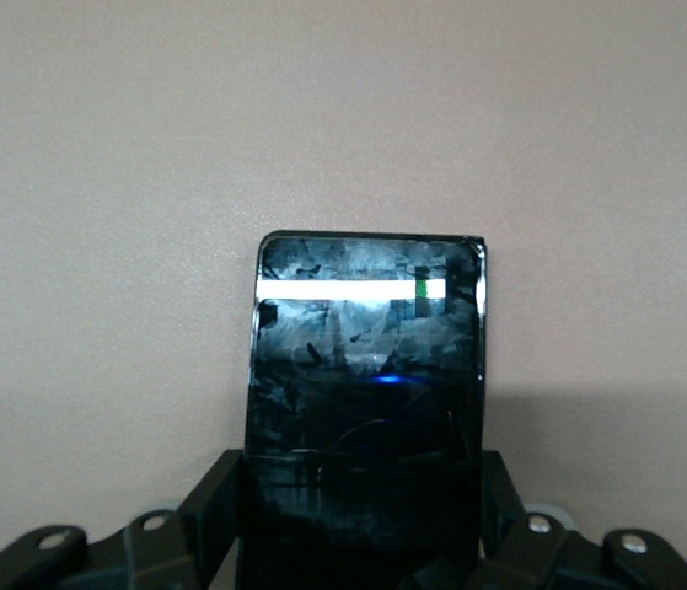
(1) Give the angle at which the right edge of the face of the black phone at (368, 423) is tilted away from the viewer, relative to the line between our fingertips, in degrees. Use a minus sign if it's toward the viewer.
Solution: 0
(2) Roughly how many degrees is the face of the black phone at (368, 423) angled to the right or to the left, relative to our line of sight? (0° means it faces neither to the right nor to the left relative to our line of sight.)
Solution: Left by 3 deg.
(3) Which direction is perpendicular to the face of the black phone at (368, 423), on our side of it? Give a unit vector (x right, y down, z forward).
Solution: (-0.10, -0.11, -0.99)
